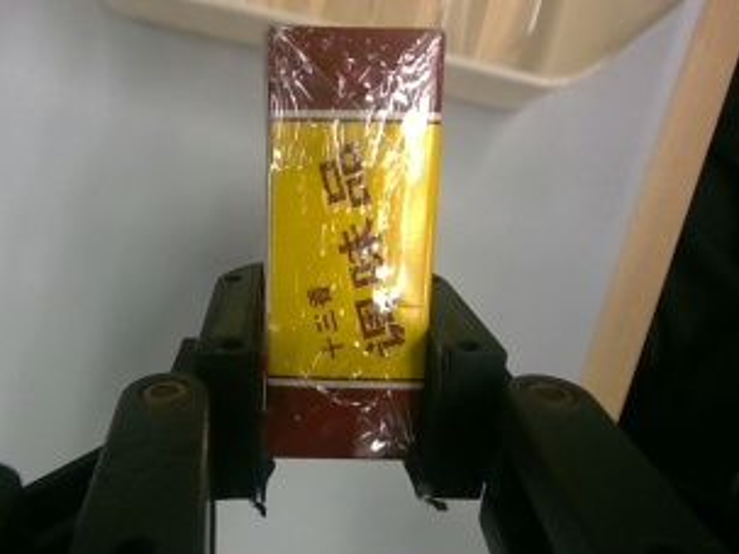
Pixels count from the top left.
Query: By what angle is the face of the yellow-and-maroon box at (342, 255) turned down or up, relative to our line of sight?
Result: 1° down
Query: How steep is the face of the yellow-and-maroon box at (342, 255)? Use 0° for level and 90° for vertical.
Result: 3°
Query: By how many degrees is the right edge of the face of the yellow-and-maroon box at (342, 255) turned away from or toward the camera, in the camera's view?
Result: 5° away from the camera
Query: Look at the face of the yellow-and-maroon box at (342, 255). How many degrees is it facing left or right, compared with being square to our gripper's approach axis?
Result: 2° left
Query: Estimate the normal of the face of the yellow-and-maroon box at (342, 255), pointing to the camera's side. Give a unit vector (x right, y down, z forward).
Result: [0.13, 0.06, -0.99]
